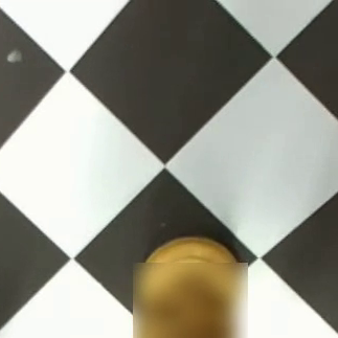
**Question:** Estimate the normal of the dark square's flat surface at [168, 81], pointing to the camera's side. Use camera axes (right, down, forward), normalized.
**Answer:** [-0.07, 0.14, -0.99]

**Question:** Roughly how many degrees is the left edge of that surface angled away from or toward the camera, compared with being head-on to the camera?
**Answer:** away from the camera by 4 degrees

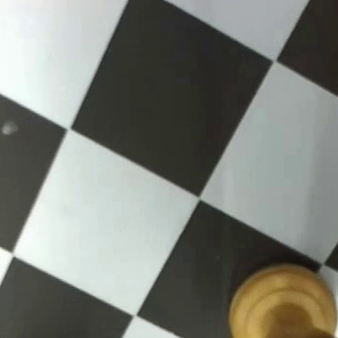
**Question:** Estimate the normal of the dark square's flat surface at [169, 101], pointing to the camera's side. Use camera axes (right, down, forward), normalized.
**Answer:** [-0.11, 0.16, -0.98]

